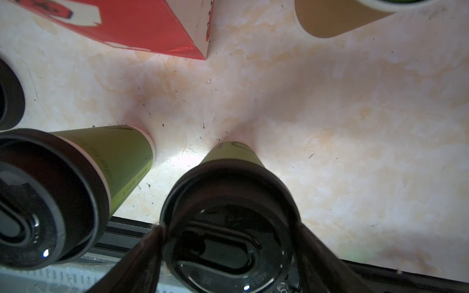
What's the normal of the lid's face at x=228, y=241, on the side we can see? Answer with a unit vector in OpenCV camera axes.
[0.02, 0.26, -0.97]

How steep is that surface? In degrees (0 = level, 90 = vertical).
2°

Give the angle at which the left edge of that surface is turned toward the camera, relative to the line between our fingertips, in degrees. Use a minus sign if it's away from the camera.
-1

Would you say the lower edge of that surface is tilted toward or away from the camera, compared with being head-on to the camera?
away

